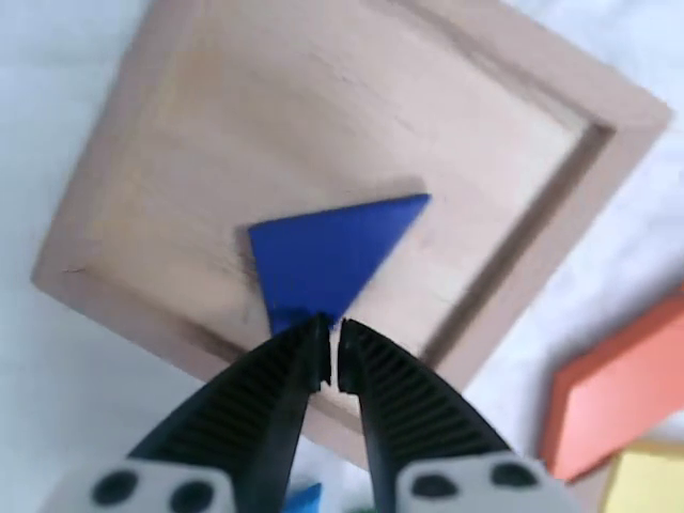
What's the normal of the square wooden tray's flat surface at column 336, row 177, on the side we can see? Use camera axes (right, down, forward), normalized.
(-0.07, 0.26, -0.96)
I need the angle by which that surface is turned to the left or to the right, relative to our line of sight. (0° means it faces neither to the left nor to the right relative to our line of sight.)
5 degrees to the left.
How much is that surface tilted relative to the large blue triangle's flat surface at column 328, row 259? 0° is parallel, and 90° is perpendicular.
1 degree.
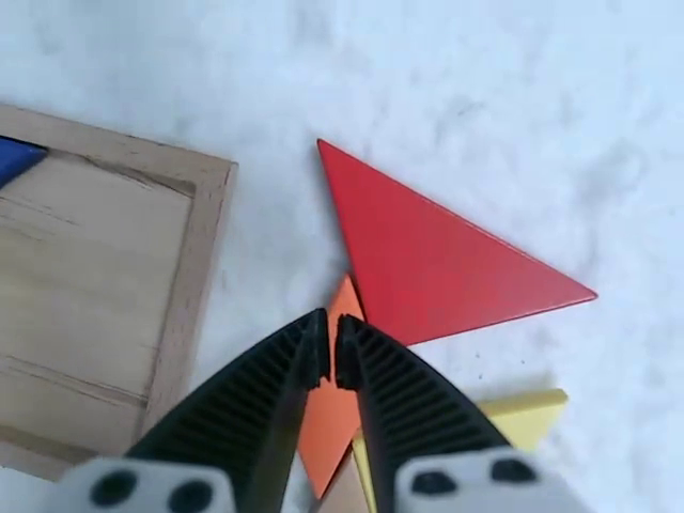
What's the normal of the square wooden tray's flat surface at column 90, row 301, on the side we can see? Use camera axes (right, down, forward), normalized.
(-0.12, 0.13, -0.98)
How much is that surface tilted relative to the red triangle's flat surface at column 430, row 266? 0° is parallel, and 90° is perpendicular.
2 degrees.
